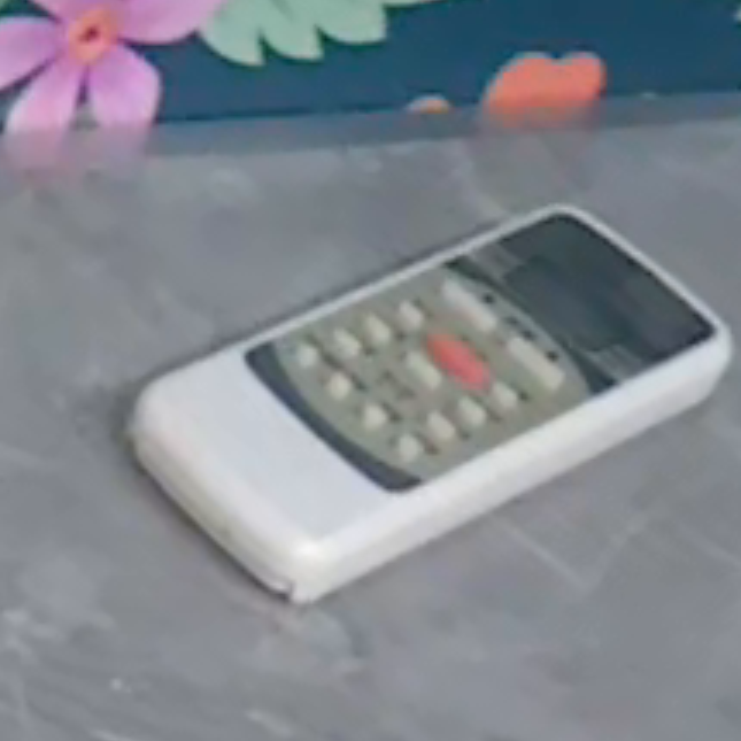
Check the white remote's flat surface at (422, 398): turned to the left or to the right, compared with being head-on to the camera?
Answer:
Right.
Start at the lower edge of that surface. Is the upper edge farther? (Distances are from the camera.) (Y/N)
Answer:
Y
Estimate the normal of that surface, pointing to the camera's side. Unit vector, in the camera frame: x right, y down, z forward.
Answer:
(0.34, -0.74, -0.58)
